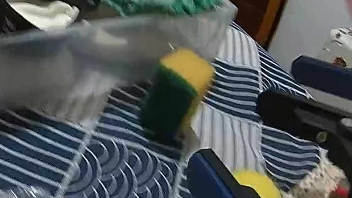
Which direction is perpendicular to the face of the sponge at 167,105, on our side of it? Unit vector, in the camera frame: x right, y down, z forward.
(-0.49, 0.53, -0.69)

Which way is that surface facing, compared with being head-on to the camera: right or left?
left

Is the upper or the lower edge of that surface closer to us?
upper

